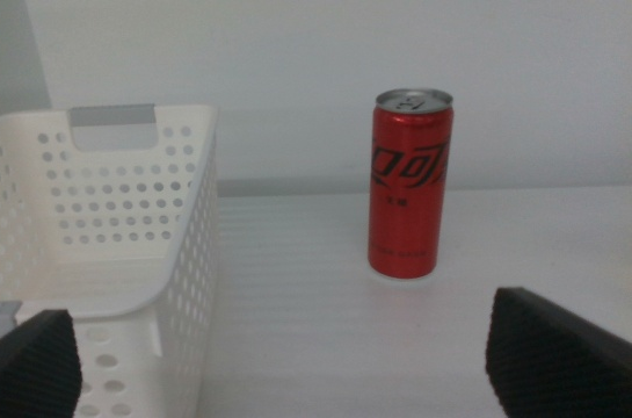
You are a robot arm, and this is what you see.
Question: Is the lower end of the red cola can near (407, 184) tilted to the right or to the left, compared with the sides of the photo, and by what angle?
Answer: Left by 4 degrees.

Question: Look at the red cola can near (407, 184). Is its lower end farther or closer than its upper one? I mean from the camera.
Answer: Farther.

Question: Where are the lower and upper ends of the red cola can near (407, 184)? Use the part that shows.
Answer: (401, 278) and (414, 88)

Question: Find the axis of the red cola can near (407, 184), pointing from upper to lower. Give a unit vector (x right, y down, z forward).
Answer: x=0.03, y=0.86, z=0.51

